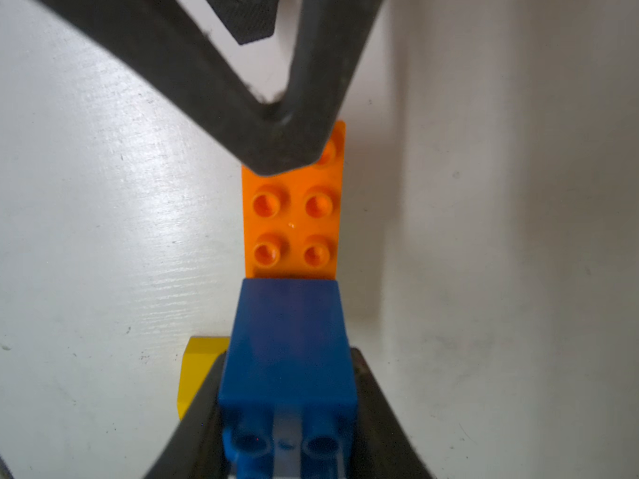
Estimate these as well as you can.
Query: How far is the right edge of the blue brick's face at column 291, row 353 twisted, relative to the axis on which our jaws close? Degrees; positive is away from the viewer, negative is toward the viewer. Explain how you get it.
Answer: Normal (right, down, forward): (0.06, -0.85, -0.53)
Line between the fingertips: (0.99, 0.00, 0.12)
Result: 0
